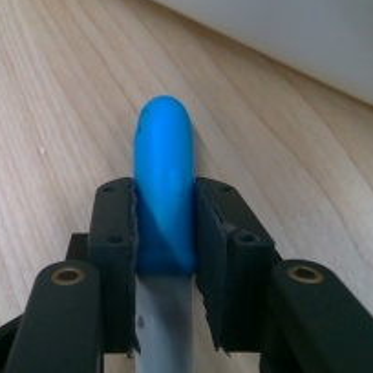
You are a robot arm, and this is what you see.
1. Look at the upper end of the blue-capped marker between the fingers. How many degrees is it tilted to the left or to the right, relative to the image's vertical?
Left by 1 deg
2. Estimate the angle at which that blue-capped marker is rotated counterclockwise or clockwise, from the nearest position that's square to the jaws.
0 deg
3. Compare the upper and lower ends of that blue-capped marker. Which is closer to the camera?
Lower
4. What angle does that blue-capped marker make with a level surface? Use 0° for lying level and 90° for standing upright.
1 deg
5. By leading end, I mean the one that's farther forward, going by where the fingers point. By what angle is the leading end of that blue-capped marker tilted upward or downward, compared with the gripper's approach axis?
Up by 59 deg
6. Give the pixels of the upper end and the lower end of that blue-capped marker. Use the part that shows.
162,95 and 166,273
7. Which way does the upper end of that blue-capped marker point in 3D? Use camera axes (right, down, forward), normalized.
x=-0.03, y=-0.98, z=0.21
